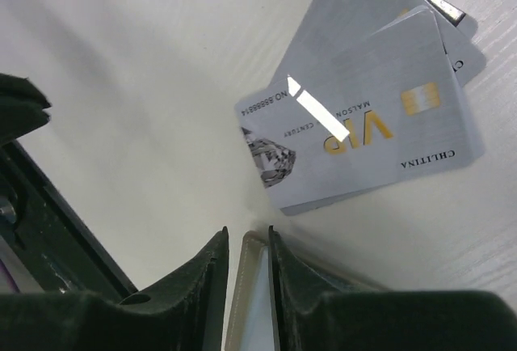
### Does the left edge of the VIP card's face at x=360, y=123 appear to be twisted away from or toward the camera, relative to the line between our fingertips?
away

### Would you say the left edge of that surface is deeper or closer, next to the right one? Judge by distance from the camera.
deeper

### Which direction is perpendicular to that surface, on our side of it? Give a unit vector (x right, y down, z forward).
(-0.50, 0.27, -0.82)

